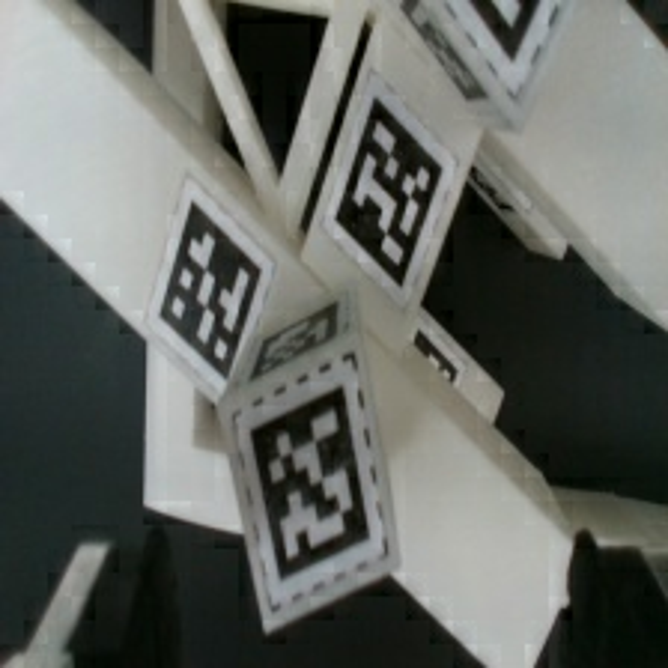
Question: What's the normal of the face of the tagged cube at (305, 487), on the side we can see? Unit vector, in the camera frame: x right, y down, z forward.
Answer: [-0.04, 0.26, -0.97]

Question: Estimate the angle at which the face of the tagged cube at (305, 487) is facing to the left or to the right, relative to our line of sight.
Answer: 6 degrees to the left.

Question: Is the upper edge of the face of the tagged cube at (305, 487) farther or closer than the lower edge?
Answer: Closer.

